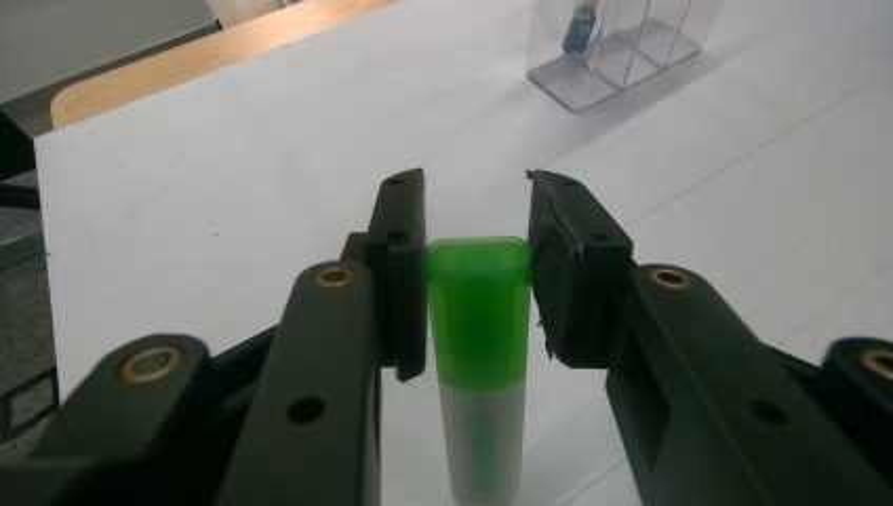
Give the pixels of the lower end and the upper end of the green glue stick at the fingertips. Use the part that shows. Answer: x=485, y=504 and x=475, y=239
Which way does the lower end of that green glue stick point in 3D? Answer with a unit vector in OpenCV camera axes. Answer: (0.07, 0.88, 0.47)
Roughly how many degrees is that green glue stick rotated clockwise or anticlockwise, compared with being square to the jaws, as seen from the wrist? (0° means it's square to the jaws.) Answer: Anticlockwise by 4°.
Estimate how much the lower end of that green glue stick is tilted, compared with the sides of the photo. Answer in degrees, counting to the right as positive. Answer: 2
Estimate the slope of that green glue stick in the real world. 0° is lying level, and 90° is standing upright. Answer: 62°.
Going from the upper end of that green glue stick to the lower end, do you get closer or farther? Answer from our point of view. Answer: Farther.
